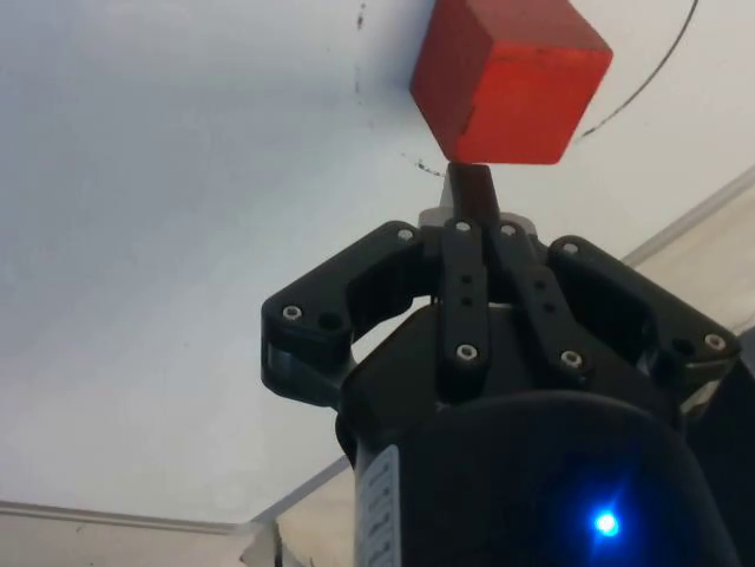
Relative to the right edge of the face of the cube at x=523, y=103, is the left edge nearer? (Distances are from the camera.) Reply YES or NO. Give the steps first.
Normal (right, down, forward): x=0.25, y=0.77, z=-0.58
Result: YES
